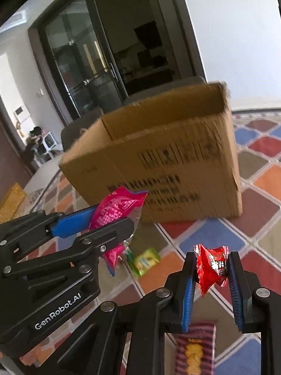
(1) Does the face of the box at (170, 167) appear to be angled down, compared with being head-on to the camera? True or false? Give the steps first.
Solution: Normal (right, down, forward): x=-0.28, y=0.73, z=-0.63
Result: True
